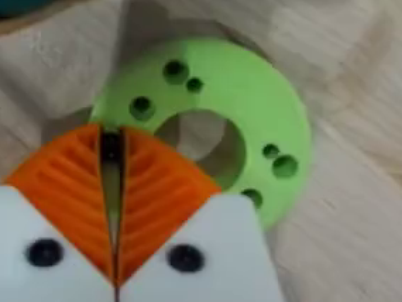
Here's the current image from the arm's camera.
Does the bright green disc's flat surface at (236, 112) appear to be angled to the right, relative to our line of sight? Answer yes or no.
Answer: Yes
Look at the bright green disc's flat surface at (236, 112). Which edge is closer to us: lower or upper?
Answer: Upper
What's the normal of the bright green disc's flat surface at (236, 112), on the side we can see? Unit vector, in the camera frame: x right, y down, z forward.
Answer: [0.15, 0.34, -0.93]
